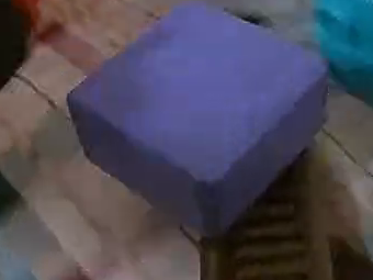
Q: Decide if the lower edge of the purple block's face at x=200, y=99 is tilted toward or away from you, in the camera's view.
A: Toward
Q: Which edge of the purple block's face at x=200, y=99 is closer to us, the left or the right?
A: Right
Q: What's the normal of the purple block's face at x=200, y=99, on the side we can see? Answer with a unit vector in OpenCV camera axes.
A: [-0.15, -0.64, -0.75]
